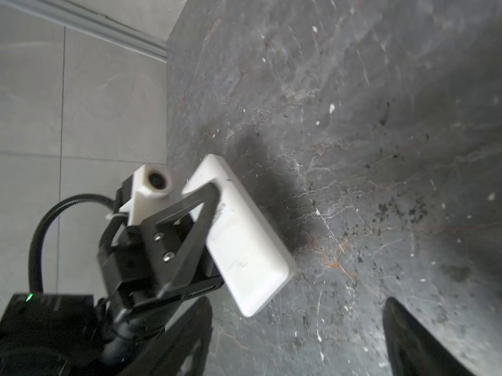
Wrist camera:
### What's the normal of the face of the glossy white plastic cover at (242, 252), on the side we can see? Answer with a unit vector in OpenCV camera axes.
(-0.64, -0.12, -0.75)

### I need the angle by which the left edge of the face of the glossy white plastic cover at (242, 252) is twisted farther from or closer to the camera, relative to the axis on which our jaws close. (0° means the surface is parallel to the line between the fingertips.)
Farther from the camera by 29°.

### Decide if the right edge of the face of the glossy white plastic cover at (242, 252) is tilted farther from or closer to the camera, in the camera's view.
Closer to the camera.

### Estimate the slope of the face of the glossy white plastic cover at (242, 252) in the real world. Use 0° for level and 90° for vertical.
18°.

